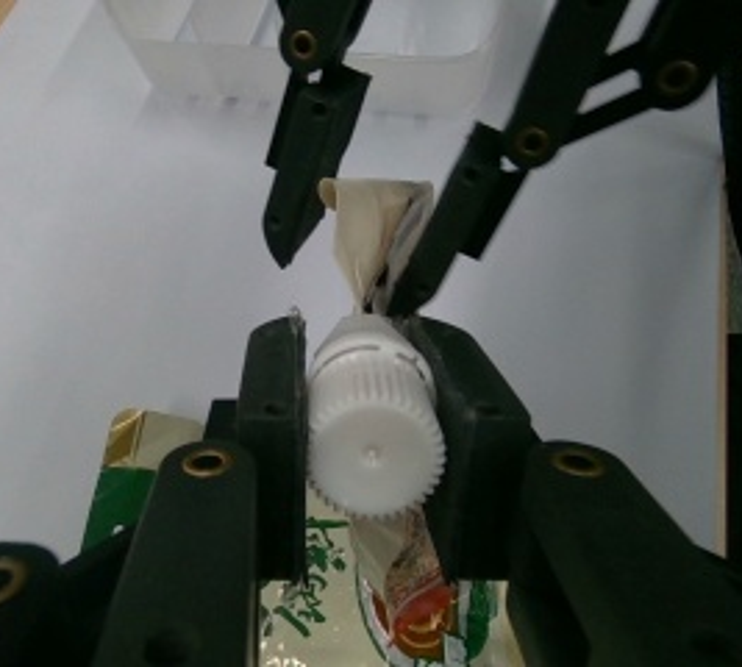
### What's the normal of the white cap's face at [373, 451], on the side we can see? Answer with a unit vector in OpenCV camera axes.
[0.07, 0.22, -0.97]

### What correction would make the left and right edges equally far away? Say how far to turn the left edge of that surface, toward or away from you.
turn it 5 degrees away from me

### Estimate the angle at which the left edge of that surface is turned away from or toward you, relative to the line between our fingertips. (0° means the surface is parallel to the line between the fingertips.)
3 degrees away from me

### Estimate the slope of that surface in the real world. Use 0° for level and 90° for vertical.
39 degrees

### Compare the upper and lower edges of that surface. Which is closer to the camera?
the upper edge

